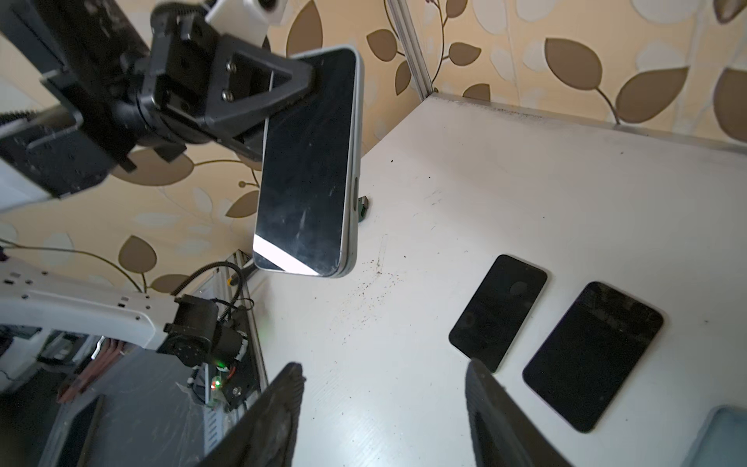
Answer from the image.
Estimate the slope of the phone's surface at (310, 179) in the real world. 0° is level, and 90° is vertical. 32°.
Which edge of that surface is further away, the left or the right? Left.
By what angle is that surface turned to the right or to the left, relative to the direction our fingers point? 24° left.
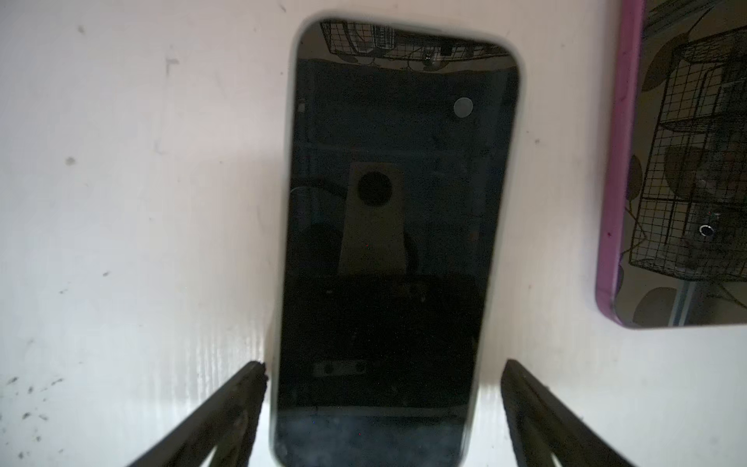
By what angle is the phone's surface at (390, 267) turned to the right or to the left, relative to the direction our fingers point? 2° right.
